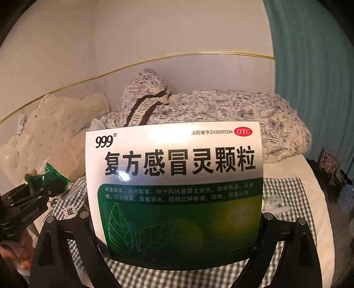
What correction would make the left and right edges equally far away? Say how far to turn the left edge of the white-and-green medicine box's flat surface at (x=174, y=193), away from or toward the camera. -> Turn it toward the camera by 4 degrees
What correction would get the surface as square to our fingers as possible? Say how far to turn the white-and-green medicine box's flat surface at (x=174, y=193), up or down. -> Turn it down by 23 degrees
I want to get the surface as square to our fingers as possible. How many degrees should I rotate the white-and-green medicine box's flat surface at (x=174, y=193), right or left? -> Turn it right by 4 degrees
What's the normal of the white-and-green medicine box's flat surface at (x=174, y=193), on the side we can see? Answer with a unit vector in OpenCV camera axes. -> [-0.05, -0.18, -0.98]
